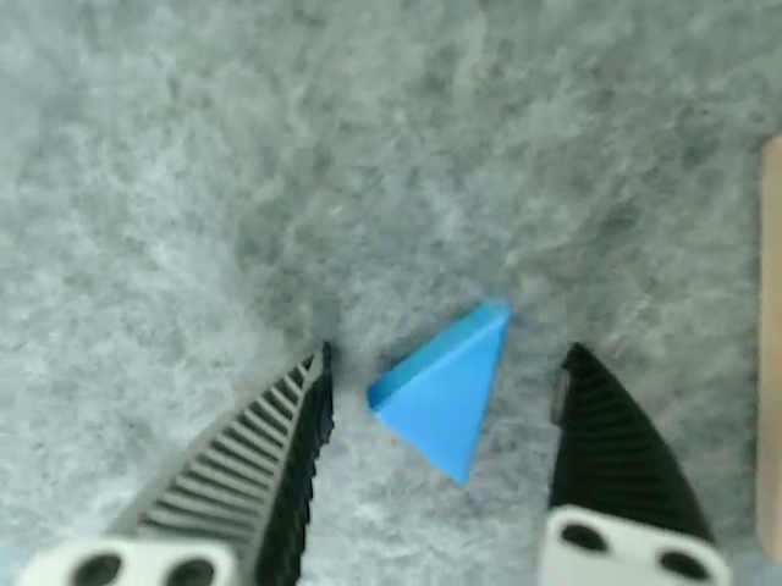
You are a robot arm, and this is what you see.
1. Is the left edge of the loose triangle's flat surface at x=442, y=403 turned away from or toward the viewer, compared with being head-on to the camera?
Toward the viewer.
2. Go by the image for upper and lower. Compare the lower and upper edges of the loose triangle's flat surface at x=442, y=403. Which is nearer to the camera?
The upper edge.
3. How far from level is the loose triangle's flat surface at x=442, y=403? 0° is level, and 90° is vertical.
6 degrees.
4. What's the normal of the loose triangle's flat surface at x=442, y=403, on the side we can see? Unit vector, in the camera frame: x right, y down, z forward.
x=0.17, y=0.50, z=-0.85
